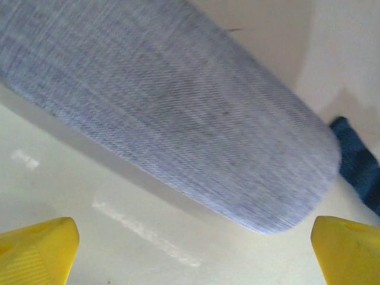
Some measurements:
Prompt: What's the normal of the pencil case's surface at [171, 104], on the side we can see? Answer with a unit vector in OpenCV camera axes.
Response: x=0.18, y=0.20, z=-0.96

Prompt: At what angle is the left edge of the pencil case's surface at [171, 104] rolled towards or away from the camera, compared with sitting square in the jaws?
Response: 12 degrees towards.

